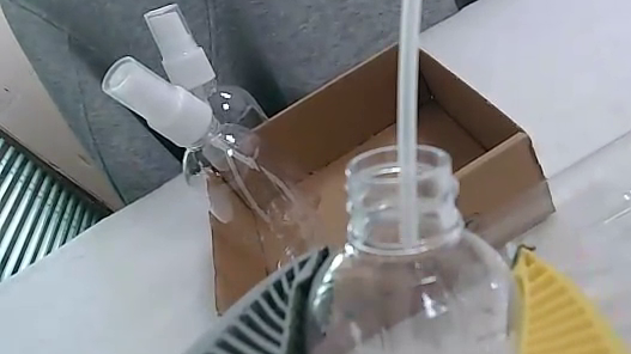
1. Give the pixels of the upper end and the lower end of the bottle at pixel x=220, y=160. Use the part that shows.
x=124, y=57 and x=307, y=254
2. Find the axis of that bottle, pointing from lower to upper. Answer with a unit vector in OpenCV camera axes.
[-0.45, -0.60, -0.66]
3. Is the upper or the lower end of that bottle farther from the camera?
the lower end
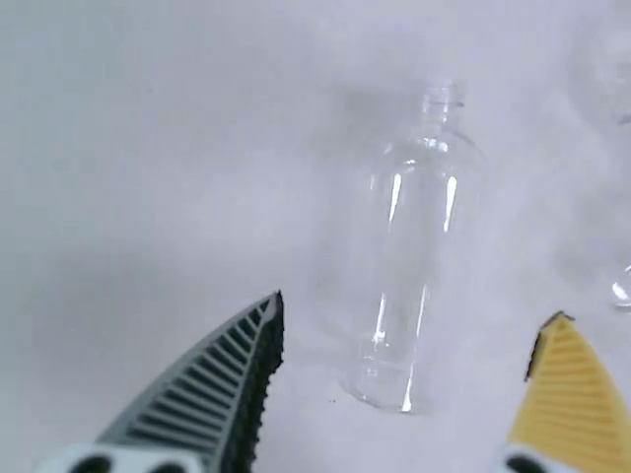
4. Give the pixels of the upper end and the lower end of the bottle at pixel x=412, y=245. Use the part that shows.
x=445, y=80 and x=381, y=407
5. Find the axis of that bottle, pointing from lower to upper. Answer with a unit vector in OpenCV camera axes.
[0.17, -0.98, -0.10]
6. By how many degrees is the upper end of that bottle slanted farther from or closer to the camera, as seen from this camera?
closer to the camera by 5 degrees
